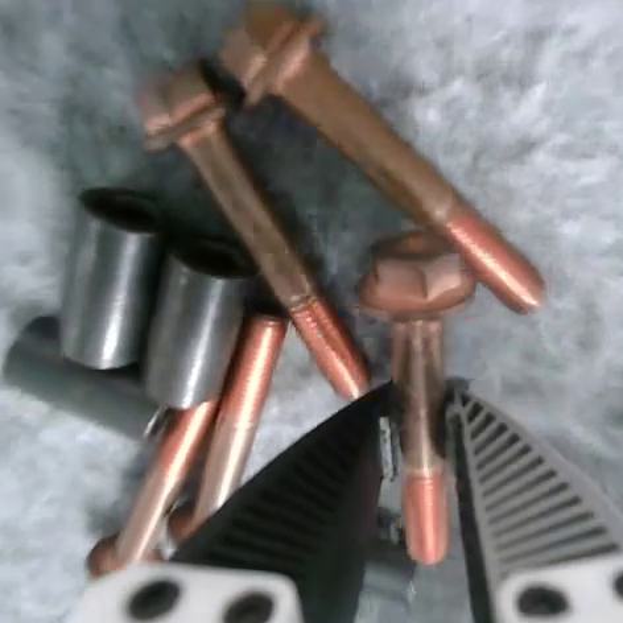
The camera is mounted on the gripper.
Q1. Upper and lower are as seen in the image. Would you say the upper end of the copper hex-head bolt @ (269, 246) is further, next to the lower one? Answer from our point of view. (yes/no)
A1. No.

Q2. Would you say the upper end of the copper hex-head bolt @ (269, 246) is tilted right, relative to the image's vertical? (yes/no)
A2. No.

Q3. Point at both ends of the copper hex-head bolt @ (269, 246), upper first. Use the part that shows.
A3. (163, 76) and (360, 394)

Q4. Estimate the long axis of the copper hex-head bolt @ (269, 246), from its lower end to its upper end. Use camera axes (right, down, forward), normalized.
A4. [-0.47, -0.79, -0.40]

